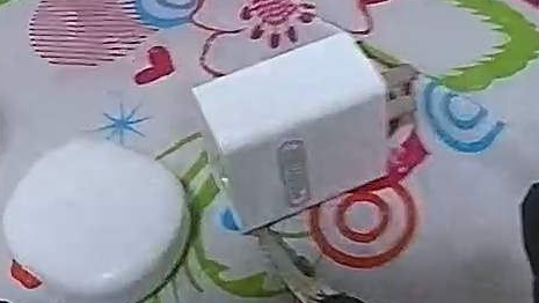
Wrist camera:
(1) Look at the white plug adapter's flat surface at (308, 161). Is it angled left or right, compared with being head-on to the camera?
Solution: Right
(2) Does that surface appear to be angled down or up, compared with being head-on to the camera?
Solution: Down
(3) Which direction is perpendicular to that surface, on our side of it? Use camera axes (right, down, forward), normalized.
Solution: [0.37, 0.69, -0.63]
